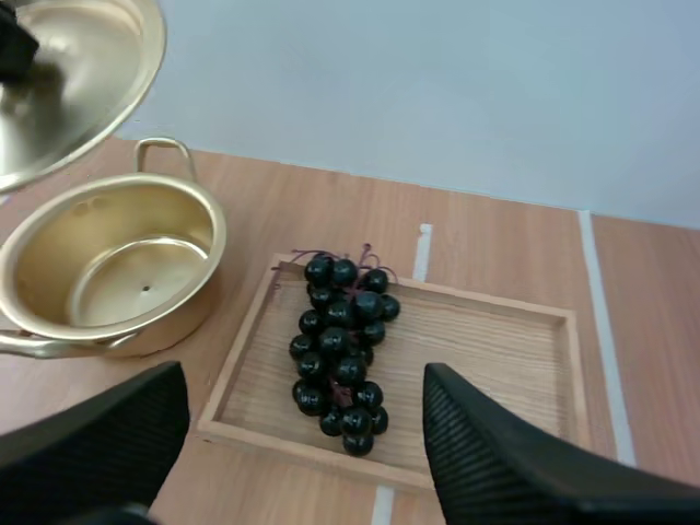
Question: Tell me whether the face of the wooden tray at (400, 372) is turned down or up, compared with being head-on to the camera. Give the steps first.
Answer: Normal (right, down, forward): x=0.02, y=-0.61, z=-0.79
Result: up

